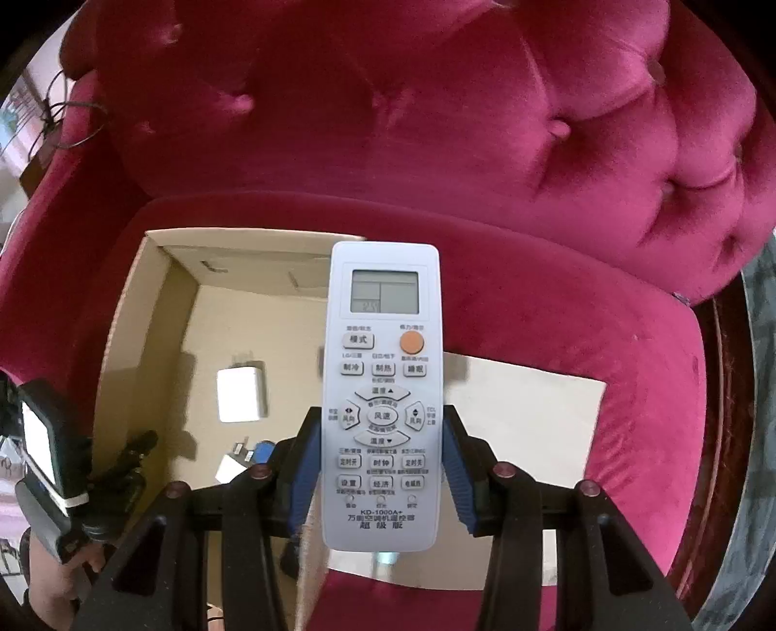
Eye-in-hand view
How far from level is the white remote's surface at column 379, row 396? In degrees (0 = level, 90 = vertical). 8°
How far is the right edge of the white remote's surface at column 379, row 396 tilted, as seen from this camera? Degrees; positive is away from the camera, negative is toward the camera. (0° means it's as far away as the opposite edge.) 1
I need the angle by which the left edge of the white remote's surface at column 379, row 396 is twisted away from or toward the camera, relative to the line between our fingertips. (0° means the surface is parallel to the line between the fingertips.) 1° toward the camera
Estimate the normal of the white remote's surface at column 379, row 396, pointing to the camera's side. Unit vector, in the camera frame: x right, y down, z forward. (0.04, -0.25, -0.97)
